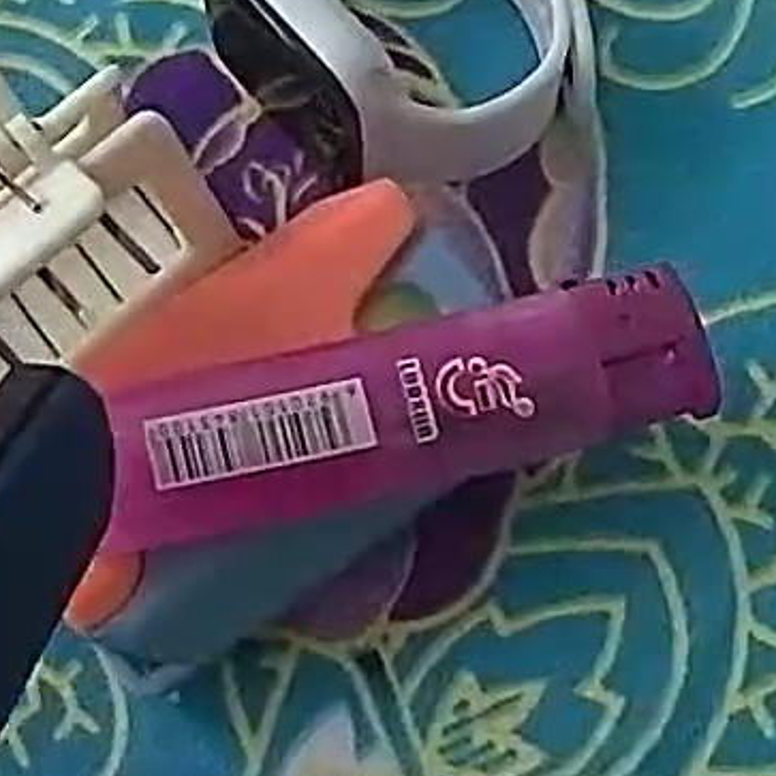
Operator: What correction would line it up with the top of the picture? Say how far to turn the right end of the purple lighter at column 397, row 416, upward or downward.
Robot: turn it down by 16 degrees
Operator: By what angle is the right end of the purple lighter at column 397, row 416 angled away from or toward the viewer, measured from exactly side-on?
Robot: away by 3 degrees
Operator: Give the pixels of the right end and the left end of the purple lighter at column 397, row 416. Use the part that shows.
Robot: column 702, row 325 and column 90, row 494
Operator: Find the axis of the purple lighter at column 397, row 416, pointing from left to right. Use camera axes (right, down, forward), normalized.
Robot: (0.96, -0.28, 0.04)
